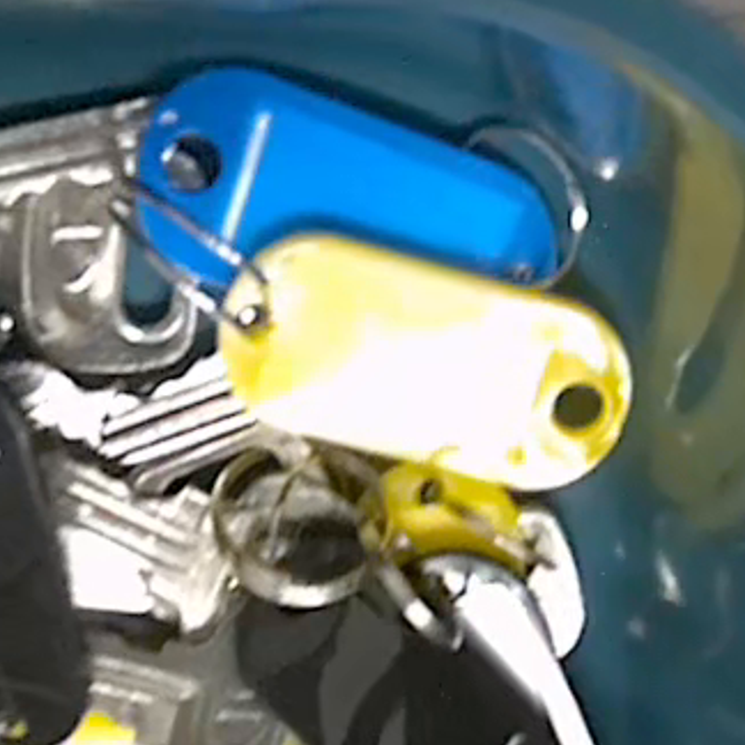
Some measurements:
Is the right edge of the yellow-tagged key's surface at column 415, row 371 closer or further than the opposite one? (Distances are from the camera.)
Further.
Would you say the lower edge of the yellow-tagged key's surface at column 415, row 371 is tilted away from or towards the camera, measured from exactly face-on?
Away.
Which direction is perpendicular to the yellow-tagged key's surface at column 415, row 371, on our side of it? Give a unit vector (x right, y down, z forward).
[0.21, 0.16, -0.96]
